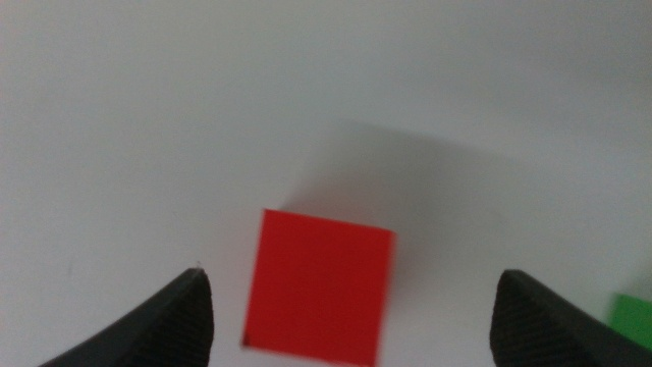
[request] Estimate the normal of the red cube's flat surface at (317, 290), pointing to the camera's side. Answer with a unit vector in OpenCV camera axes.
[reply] [0.03, -0.17, -0.99]
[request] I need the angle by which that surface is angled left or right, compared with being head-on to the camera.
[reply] 1 degree right
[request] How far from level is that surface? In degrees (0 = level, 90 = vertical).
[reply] 4 degrees
